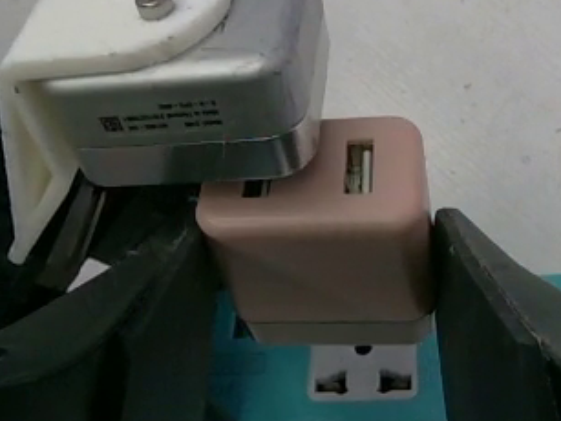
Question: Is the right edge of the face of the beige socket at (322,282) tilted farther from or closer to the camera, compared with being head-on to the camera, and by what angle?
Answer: Closer to the camera by 8 deg.

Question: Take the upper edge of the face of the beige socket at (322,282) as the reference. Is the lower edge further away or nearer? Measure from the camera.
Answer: Further away.

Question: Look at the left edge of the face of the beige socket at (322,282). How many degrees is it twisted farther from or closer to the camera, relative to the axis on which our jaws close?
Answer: Farther from the camera by 4 deg.

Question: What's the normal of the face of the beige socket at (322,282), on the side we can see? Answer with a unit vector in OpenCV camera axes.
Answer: (-0.11, 0.77, -0.63)

